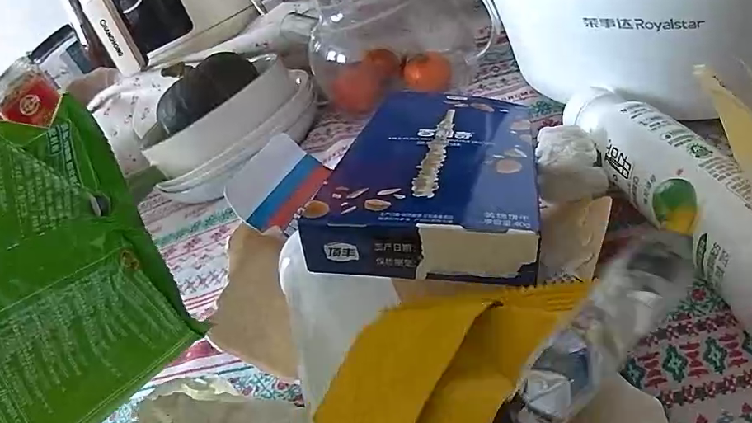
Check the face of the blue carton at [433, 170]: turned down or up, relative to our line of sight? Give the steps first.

Normal (right, down, forward): [-0.09, -0.88, -0.47]
Result: up

